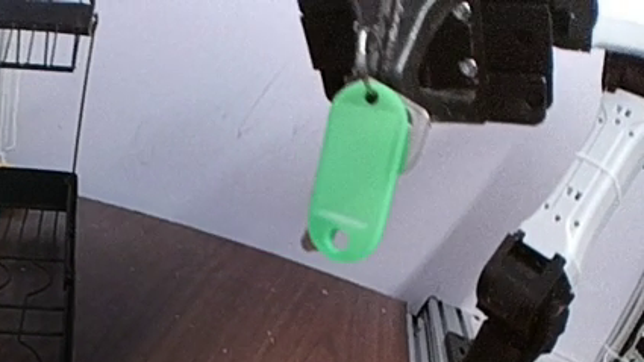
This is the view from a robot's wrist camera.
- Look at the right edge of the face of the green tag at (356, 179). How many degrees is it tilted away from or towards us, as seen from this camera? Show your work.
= Normal (right, down, forward): x=-0.34, y=-0.05, z=-0.94
Result: Towards us by 16°
